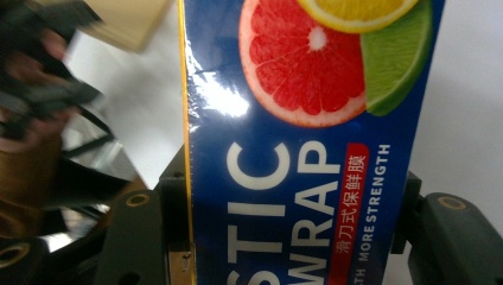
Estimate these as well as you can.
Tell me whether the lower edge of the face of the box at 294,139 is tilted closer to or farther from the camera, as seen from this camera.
farther from the camera
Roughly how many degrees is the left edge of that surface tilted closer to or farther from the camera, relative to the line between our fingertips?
farther from the camera by 3 deg
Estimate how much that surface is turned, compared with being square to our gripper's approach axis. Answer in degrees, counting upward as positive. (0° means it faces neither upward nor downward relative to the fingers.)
0
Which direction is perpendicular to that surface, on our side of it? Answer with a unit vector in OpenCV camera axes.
(-0.05, 0.31, -0.95)
